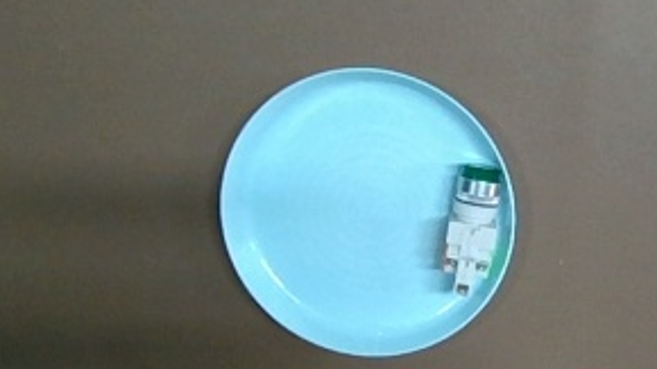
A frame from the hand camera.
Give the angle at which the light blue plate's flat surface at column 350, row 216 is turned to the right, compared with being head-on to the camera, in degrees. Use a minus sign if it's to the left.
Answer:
-9
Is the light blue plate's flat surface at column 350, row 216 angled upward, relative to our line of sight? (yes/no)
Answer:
No.
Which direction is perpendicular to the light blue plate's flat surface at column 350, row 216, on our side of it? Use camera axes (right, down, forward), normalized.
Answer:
(-0.18, 0.15, -0.97)
